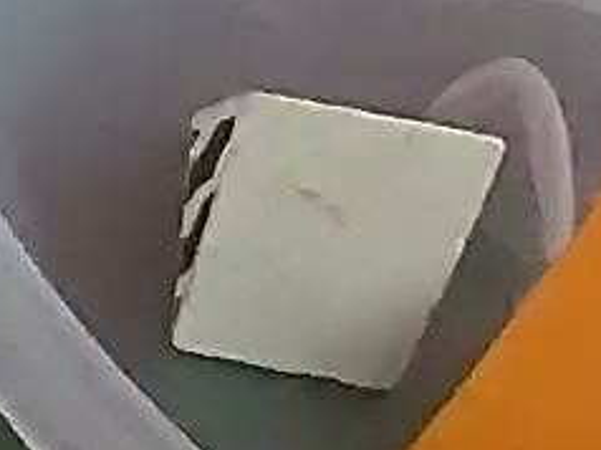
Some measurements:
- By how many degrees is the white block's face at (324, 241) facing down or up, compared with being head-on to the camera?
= Down by 43°
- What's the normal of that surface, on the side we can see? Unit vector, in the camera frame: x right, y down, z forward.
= (-0.04, 0.68, -0.74)
